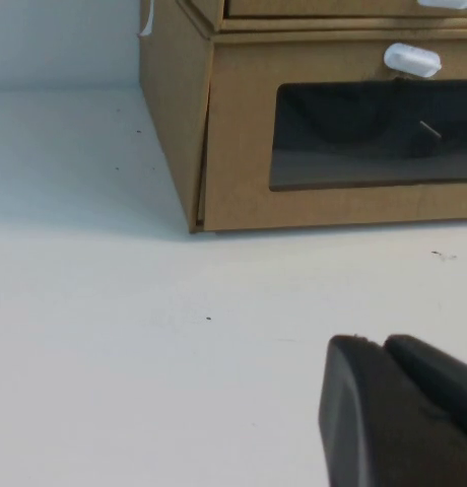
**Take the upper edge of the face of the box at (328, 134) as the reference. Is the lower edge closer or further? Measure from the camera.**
Further

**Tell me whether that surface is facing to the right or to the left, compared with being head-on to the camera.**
Right

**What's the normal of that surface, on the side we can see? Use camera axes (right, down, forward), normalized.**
(0.24, 0.55, -0.80)

